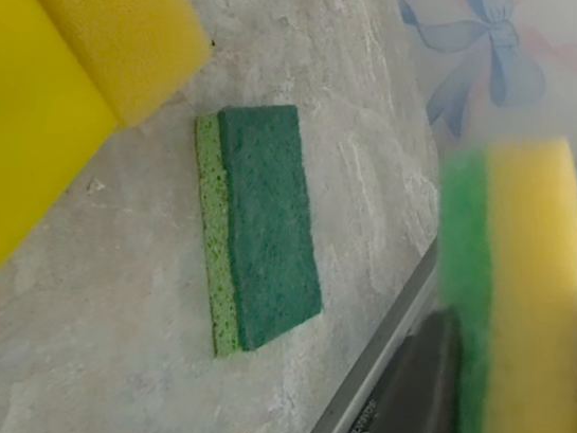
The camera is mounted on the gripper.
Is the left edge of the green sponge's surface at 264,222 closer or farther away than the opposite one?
Closer.
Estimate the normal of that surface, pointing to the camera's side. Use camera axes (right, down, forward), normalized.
[0.82, -0.13, -0.56]
